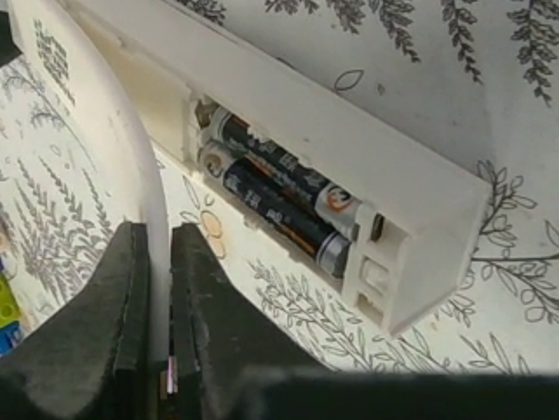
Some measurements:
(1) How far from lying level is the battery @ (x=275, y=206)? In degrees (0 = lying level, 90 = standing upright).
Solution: 1°
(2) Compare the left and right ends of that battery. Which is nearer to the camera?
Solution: right
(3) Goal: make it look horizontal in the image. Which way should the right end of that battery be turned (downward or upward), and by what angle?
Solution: turn it up by 39°
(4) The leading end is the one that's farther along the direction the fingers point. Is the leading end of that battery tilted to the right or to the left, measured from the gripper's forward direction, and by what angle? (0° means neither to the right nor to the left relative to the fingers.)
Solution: left by 36°
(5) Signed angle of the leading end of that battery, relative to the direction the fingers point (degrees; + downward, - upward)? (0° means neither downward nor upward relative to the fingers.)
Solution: 13
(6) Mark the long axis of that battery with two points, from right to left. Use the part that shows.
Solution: (x=350, y=266) and (x=203, y=148)
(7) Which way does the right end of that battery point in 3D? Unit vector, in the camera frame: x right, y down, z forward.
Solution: x=0.67, y=0.54, z=-0.51
